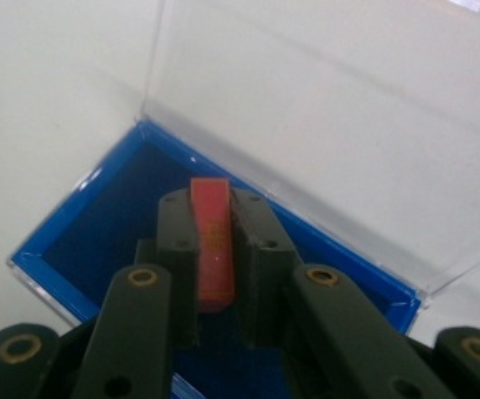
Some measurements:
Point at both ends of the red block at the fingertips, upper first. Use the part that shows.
(210,177) and (221,311)
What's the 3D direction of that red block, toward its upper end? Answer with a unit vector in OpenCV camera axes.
x=-0.11, y=-0.89, z=0.45
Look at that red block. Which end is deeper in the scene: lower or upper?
Upper.
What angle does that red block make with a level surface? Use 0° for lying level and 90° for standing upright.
4 degrees.
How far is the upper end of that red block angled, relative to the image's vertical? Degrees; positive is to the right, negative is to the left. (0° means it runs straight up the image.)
-5
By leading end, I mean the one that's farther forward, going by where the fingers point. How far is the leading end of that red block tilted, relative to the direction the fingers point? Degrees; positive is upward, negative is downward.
45
